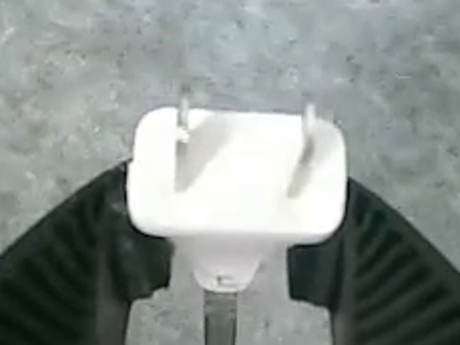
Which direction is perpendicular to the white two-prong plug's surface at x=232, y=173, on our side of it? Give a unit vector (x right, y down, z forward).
(-0.03, -0.37, -0.93)
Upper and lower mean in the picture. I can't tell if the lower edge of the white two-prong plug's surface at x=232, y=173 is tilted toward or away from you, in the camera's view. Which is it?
toward me
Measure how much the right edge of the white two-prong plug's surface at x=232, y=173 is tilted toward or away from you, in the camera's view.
2° toward me
